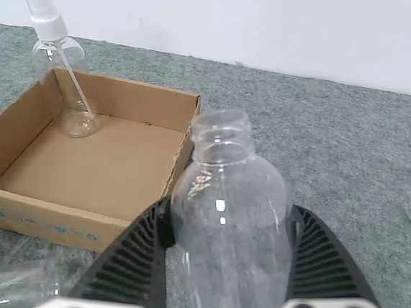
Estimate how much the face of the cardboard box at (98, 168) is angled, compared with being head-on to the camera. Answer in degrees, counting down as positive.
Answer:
-41
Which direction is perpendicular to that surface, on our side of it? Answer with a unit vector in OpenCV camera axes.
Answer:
(0.07, -0.67, -0.74)
